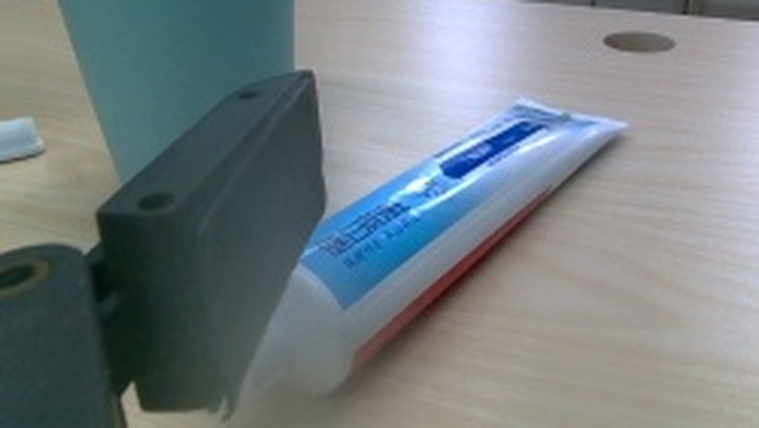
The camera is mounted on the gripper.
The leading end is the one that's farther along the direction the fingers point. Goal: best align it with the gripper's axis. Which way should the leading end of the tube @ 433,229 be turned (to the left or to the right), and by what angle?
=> turn it left by 26 degrees
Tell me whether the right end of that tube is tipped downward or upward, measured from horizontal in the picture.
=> up
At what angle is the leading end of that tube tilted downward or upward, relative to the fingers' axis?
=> down by 2 degrees
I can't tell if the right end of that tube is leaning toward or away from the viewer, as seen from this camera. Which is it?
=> away
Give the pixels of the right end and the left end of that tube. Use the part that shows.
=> 596,93 and 241,388
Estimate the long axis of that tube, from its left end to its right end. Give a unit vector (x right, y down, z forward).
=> x=0.60, y=-0.42, z=0.68
